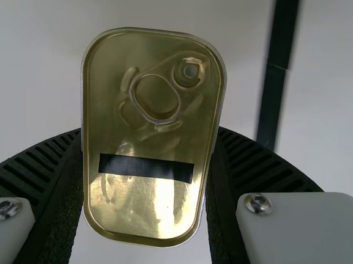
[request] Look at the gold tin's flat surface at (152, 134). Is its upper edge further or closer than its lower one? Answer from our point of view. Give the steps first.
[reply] Normal (right, down, forward): x=0.01, y=0.24, z=-0.97
Result: Closer
